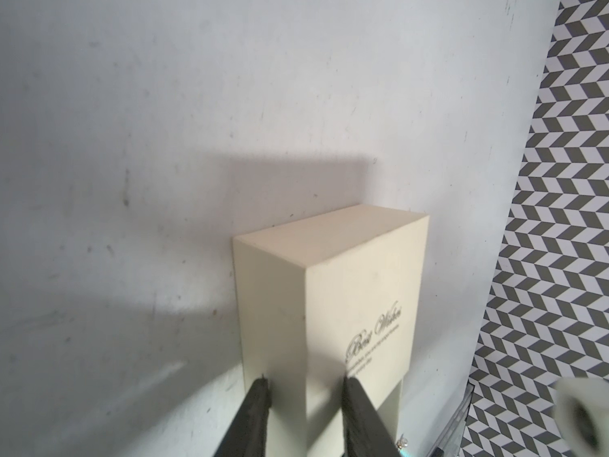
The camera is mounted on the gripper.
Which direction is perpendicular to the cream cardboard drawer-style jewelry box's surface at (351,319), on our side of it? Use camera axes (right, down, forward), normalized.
[0.73, 0.18, -0.66]
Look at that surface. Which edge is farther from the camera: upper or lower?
lower
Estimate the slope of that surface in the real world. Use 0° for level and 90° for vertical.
2 degrees
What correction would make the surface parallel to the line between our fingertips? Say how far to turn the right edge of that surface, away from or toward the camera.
turn it 43 degrees toward the camera
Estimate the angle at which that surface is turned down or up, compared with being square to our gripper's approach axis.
13 degrees up
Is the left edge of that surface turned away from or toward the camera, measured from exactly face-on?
toward
